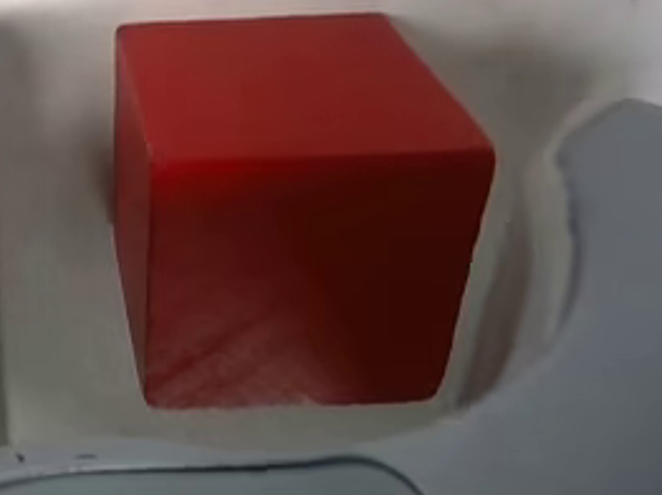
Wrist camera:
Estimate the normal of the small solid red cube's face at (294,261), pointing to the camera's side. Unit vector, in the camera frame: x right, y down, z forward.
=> (0.27, 0.57, -0.78)
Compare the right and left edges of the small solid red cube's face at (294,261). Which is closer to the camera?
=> Left
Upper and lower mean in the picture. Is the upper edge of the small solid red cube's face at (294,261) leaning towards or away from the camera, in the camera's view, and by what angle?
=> Towards by 37 degrees
